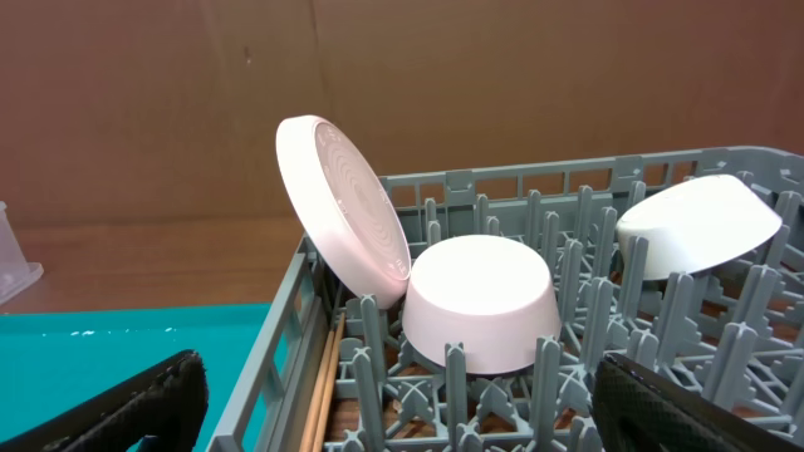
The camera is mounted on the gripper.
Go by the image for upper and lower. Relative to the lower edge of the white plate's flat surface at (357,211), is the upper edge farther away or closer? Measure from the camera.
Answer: farther away
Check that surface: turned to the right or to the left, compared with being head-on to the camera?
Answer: to the right
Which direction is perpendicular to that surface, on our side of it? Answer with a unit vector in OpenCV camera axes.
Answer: [0.87, -0.44, -0.23]
